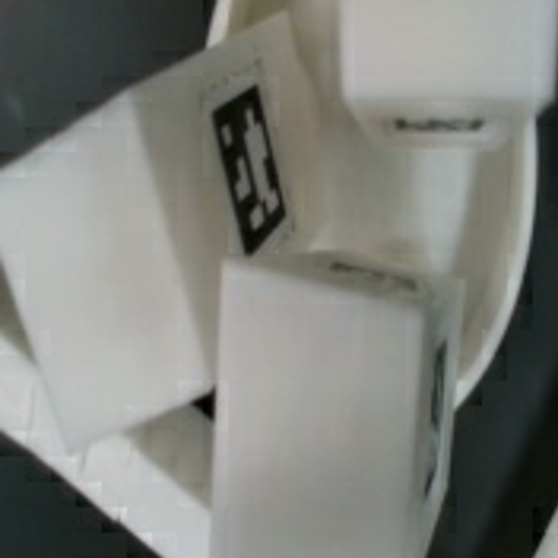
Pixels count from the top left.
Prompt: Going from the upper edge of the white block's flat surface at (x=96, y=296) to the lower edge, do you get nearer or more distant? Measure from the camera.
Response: more distant

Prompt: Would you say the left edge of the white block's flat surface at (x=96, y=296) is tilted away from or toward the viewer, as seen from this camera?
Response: away from the viewer

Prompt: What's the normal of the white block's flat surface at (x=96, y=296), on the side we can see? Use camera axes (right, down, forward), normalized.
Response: x=-0.22, y=0.32, z=-0.92

